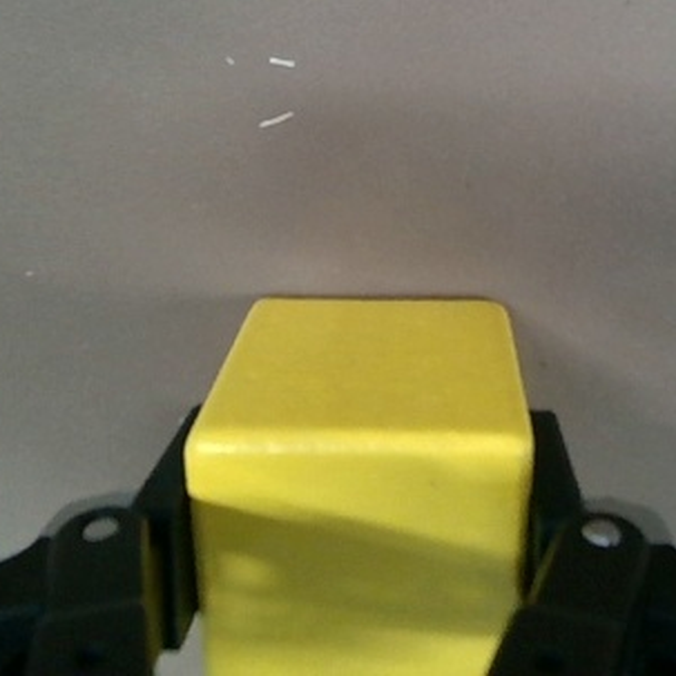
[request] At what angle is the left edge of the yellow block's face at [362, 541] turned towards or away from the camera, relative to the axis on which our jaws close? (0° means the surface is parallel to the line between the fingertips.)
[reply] Towards the camera by 1 degree.
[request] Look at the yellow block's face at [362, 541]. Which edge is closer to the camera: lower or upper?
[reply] The upper edge.
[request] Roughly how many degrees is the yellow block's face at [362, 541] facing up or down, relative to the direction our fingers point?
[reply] Down by 5 degrees.
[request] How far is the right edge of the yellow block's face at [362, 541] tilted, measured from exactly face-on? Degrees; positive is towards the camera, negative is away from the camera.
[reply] 4
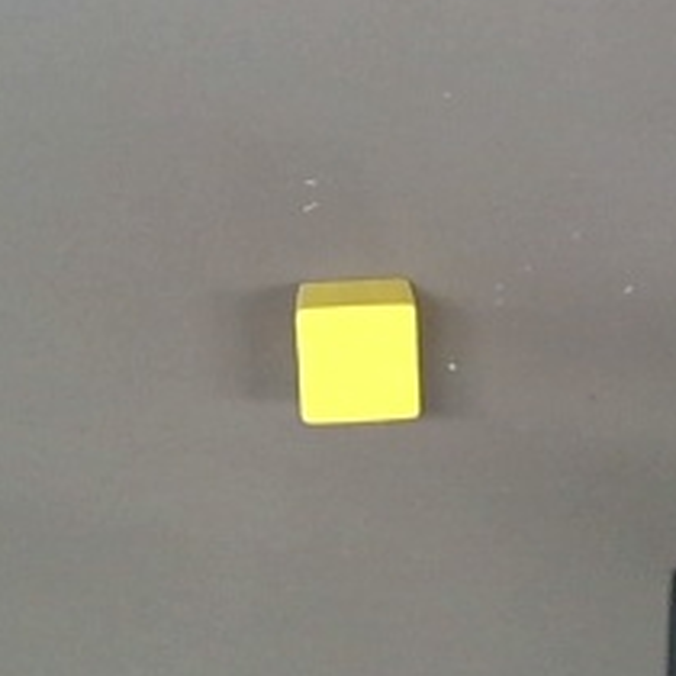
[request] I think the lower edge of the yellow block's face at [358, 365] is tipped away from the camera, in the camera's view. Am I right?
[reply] Yes.
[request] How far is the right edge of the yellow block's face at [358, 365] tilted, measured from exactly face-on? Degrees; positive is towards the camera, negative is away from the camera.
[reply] 1
